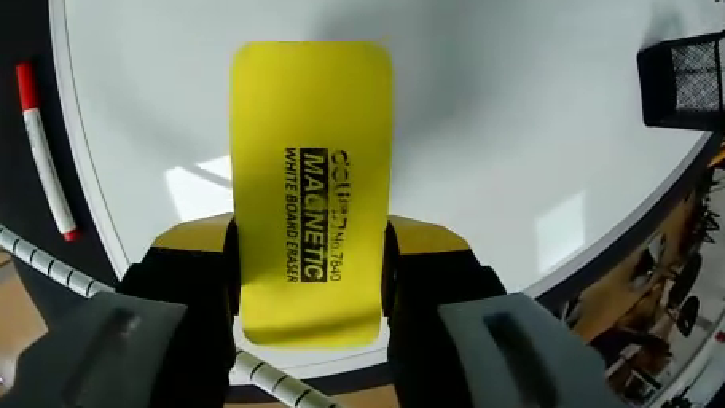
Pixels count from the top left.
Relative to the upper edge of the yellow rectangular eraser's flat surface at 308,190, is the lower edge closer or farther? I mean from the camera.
Farther
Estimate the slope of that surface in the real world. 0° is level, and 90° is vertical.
4 degrees
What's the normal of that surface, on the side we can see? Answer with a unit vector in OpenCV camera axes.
[0.13, 0.26, -0.96]
